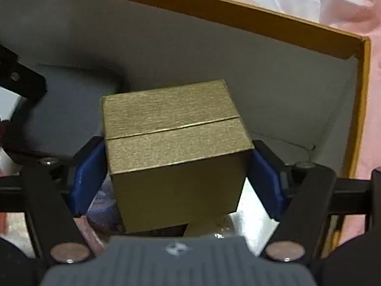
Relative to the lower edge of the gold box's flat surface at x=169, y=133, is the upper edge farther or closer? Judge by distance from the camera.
farther
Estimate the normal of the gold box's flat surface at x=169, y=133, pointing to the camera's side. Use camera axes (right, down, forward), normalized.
(0.00, -0.58, -0.81)
